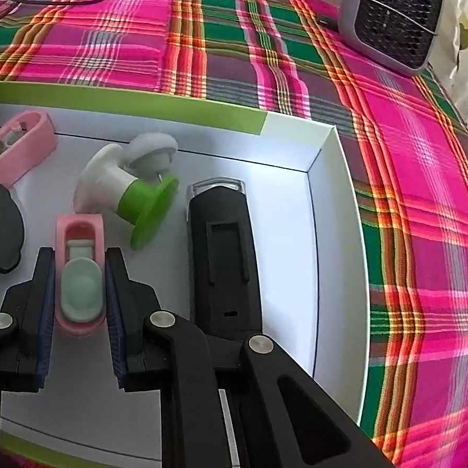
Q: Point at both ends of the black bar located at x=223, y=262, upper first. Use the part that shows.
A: x=210, y=180 and x=230, y=343
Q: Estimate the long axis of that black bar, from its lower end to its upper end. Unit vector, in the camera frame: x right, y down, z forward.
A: x=-0.17, y=-0.91, z=0.37
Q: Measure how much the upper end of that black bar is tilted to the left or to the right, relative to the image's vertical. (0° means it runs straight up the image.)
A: 7 degrees left.
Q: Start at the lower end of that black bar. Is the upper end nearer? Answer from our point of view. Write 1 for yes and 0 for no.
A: 0
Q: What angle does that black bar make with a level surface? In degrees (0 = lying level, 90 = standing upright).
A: 4 degrees.
